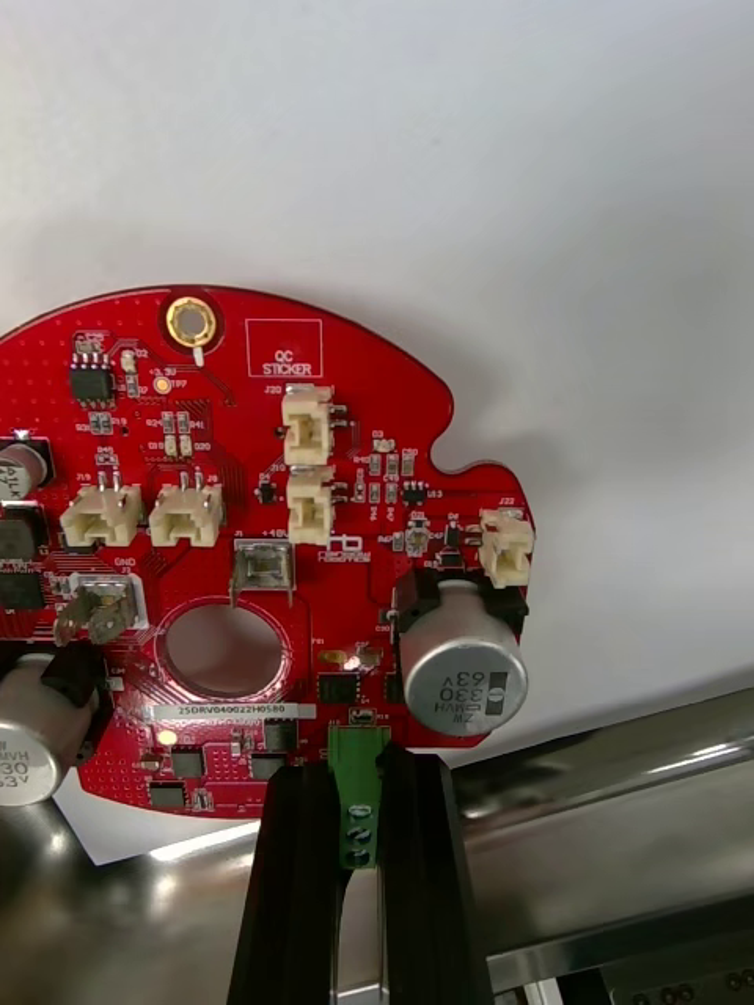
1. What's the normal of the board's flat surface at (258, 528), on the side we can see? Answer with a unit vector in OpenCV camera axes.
x=0.06, y=0.39, z=-0.92
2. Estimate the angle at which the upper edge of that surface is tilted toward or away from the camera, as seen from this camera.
toward the camera by 26 degrees
